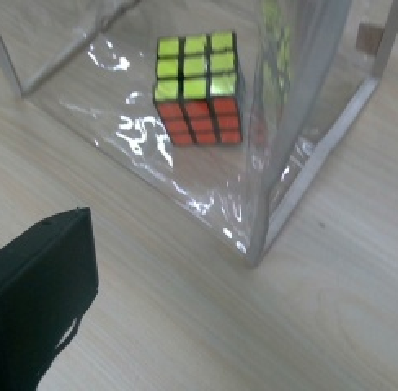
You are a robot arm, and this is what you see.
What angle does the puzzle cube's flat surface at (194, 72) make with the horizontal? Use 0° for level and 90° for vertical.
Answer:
3 degrees
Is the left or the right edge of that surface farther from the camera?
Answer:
the left edge
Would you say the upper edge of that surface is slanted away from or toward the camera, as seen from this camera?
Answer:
away
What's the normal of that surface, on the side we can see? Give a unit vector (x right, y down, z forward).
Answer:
x=-0.14, y=-0.41, z=-0.90
